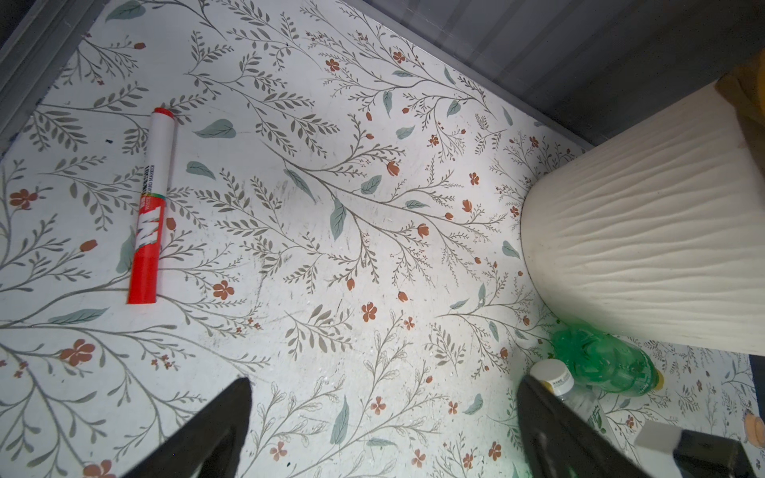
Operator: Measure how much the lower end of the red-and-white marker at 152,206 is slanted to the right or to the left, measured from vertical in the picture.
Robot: 7° to the left
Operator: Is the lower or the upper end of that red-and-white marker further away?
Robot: the upper end
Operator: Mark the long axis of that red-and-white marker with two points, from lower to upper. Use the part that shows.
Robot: 140,303 and 165,109
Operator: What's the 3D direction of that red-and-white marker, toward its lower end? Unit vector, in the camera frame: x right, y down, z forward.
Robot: (0.04, 0.98, -0.20)
